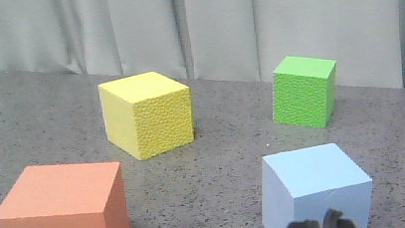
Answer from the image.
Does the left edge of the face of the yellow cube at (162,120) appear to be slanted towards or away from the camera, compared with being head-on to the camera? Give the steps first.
Normal (right, down, forward): x=0.59, y=0.31, z=-0.75
Result: Towards.

